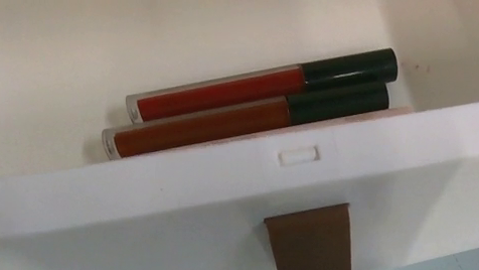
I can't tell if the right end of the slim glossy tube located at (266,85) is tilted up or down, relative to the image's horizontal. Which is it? up
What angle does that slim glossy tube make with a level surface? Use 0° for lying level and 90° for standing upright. 2°
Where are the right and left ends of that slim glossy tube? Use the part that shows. (397,62) and (127,110)
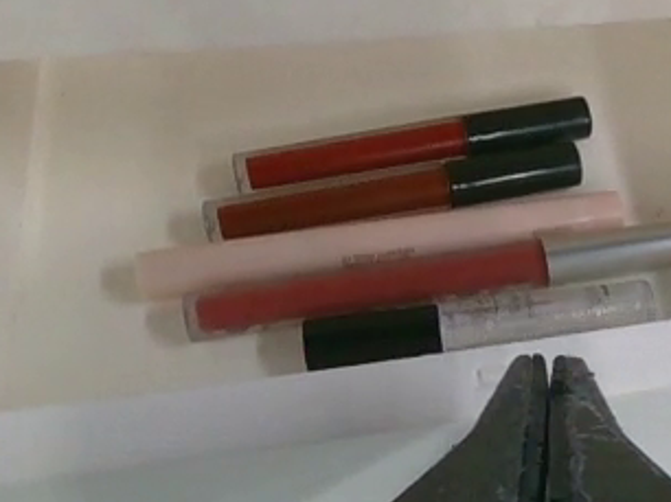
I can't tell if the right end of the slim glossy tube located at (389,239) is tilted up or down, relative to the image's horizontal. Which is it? up
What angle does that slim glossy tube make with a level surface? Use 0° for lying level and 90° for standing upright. 0°
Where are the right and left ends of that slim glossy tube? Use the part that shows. (623,204) and (136,278)
